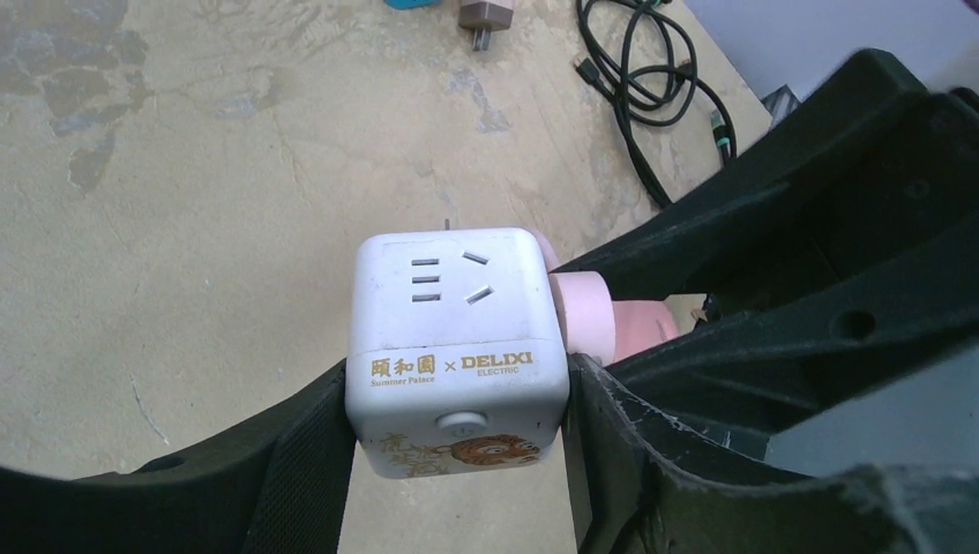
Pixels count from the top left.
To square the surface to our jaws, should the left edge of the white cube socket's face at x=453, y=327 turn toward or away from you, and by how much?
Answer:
Turn it 2 degrees away from me.
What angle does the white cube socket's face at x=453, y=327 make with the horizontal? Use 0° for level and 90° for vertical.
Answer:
32 degrees.
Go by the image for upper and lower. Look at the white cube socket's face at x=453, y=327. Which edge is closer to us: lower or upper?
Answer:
The lower edge.
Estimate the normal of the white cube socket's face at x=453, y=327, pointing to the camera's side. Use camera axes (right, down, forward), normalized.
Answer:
[0.03, -0.58, -0.82]
